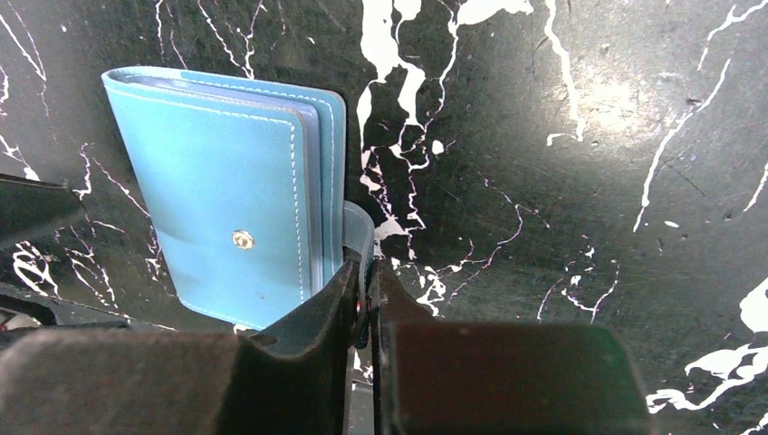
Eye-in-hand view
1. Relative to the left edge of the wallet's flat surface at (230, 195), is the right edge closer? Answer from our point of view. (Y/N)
Y
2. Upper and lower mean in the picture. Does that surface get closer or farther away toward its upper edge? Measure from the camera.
Closer.
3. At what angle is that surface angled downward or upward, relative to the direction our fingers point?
Upward by 14 deg.
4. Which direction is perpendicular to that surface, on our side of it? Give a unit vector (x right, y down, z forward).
(-0.21, 0.56, -0.80)
